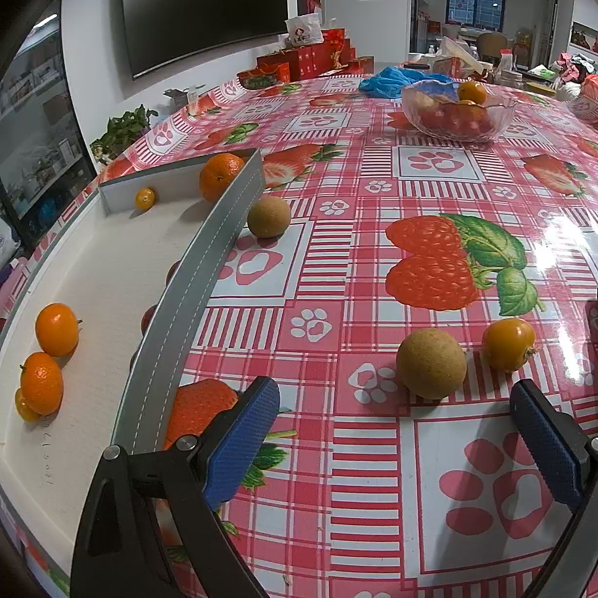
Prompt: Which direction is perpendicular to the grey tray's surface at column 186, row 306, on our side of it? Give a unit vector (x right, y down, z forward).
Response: [0.98, 0.06, -0.21]

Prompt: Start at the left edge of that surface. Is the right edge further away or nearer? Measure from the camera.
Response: Further away.

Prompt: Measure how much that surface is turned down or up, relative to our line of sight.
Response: 7° down.

